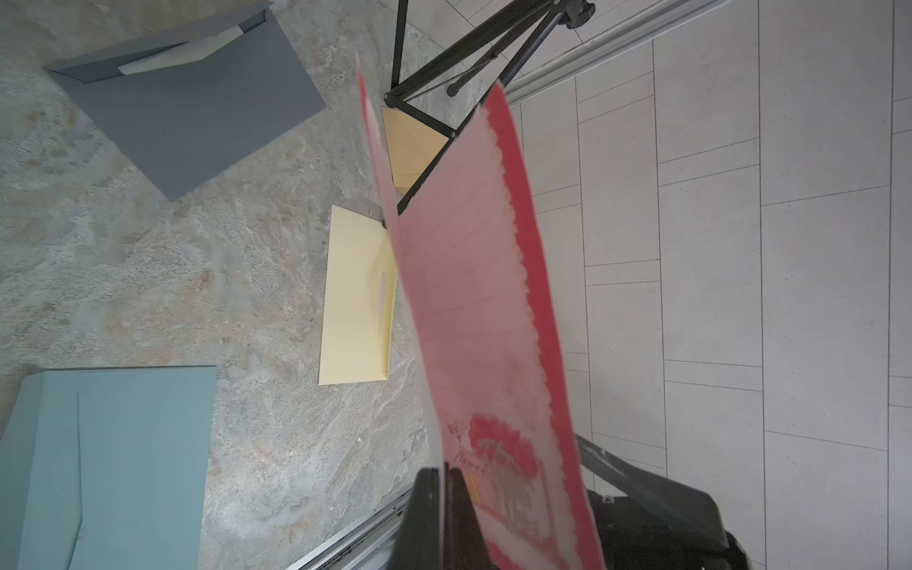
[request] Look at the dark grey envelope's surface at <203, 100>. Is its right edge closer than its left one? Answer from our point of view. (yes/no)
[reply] no
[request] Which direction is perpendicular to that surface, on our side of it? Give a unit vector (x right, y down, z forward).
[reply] (0.78, -0.02, -0.62)
